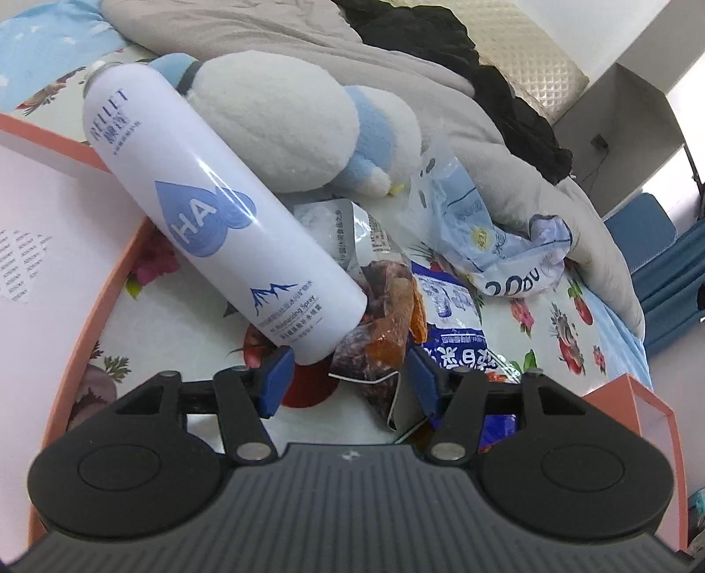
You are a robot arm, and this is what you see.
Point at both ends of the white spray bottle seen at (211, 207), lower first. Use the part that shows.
(340, 343) and (97, 68)
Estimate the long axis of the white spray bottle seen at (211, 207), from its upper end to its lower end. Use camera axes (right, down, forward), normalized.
[0.64, 0.71, 0.29]
